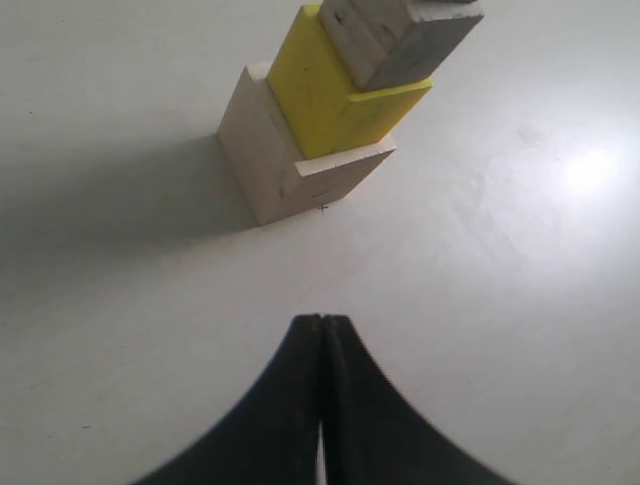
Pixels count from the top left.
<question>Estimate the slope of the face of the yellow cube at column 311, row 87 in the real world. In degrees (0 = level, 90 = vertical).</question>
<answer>88°</answer>
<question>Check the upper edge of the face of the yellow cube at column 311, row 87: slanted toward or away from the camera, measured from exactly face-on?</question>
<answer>Toward</answer>
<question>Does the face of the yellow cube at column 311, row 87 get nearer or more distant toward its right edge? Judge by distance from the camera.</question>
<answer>Nearer</answer>
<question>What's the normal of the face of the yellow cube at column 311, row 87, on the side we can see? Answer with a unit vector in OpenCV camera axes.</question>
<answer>(-0.79, 0.30, -0.53)</answer>
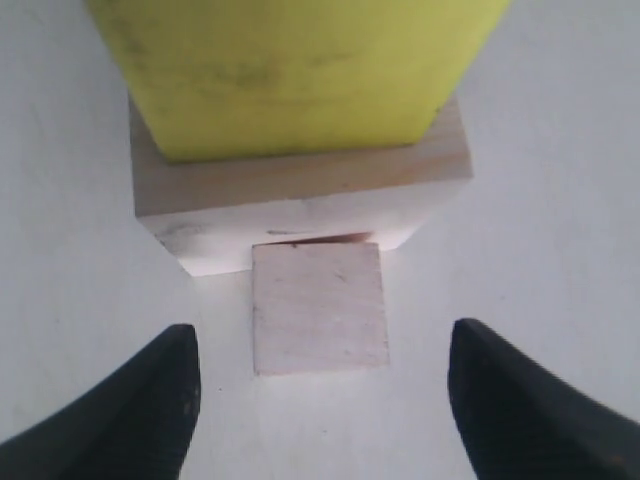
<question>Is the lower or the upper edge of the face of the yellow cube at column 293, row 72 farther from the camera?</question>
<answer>Lower</answer>
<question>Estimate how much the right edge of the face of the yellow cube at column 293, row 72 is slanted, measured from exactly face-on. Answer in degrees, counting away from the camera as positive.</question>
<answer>7</answer>
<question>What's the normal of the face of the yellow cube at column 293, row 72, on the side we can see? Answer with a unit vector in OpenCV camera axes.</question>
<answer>(0.09, 0.97, -0.23)</answer>
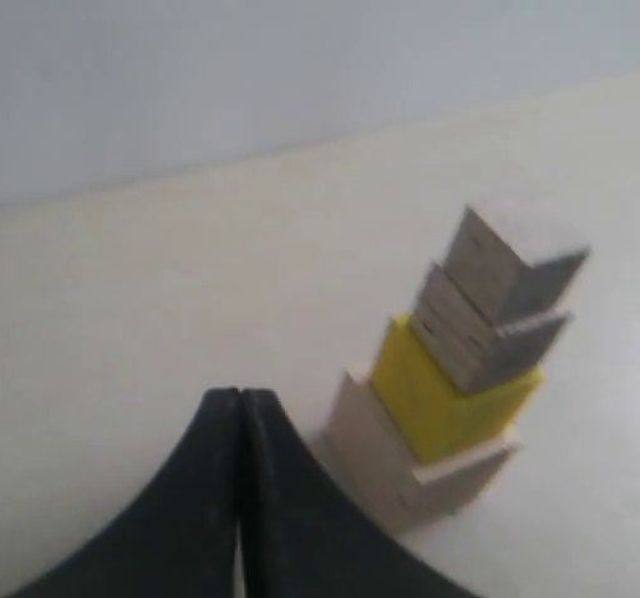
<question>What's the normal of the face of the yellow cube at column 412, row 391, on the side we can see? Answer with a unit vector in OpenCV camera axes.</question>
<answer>(-0.86, 0.24, -0.46)</answer>
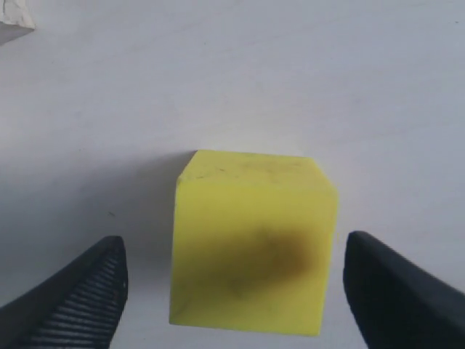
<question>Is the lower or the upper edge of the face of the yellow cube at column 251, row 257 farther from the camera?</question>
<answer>Lower</answer>
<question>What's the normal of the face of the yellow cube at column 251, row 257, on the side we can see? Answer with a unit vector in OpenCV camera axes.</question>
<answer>(-0.04, 0.25, -0.97)</answer>
